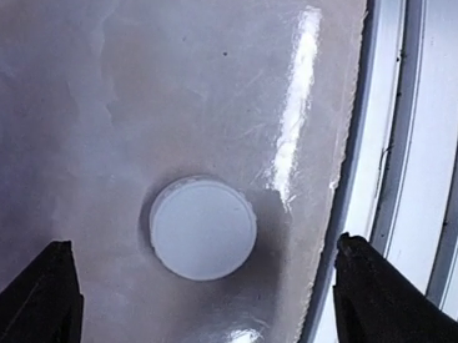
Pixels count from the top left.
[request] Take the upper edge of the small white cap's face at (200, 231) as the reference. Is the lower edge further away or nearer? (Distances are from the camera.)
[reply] further away
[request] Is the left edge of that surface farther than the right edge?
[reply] no
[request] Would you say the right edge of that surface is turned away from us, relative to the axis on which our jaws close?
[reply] yes
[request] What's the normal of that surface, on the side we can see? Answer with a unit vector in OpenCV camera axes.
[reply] [0.20, 0.14, -0.97]
